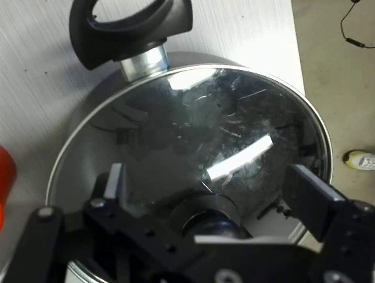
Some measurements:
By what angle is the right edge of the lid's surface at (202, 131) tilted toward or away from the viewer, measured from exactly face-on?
Away from the viewer by 16°.
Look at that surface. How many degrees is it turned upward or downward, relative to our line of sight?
Downward by 23°.
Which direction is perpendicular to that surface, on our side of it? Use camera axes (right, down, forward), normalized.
x=0.21, y=0.40, z=-0.89
